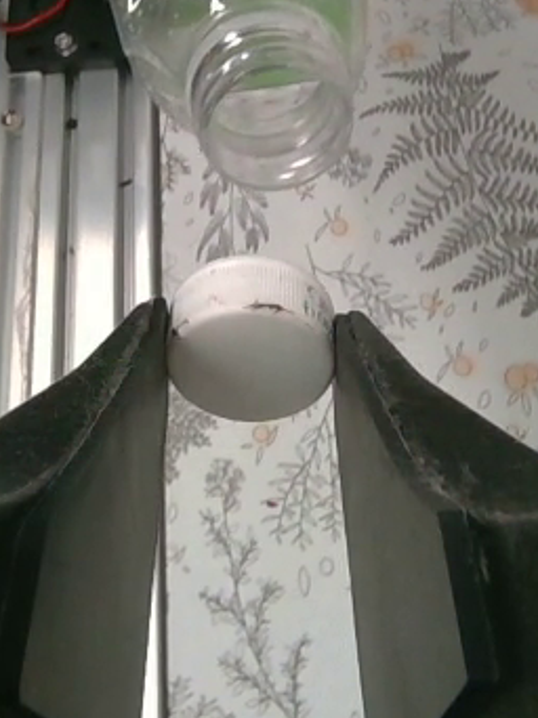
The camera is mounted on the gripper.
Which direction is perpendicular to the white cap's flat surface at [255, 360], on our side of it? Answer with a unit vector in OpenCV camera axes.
x=0.02, y=0.68, z=-0.73
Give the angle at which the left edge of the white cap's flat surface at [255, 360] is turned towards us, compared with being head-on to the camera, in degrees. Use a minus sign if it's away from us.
1
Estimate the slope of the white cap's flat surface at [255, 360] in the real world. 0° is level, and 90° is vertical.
57 deg
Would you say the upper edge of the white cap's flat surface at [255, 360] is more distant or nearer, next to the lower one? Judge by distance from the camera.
nearer
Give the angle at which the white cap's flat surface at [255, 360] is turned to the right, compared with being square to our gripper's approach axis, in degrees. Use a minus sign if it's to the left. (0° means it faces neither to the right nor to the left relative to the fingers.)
1
